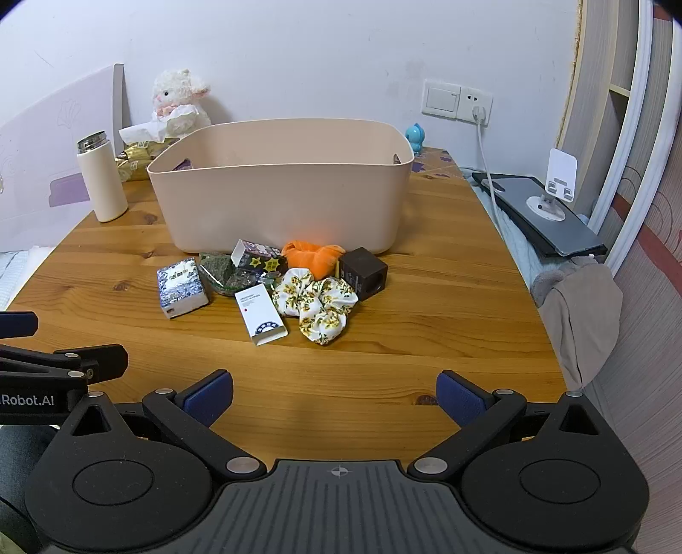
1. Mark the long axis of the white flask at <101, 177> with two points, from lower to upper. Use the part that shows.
<114, 219> and <91, 134>
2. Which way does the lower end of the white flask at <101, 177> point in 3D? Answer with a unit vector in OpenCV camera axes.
(-0.08, 0.75, 0.66)
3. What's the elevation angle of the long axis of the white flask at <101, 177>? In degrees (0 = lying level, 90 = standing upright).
88°
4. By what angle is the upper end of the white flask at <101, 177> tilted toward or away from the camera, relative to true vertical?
2° toward the camera
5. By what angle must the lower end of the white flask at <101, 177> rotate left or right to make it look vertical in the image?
turn it 15° left
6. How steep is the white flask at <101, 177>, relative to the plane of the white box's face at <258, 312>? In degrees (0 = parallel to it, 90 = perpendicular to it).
86°
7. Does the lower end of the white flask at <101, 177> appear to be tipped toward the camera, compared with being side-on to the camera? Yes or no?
no
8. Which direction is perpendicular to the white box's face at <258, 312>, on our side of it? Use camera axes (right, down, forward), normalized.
(0.01, -0.73, -0.68)
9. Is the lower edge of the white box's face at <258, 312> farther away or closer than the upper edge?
closer
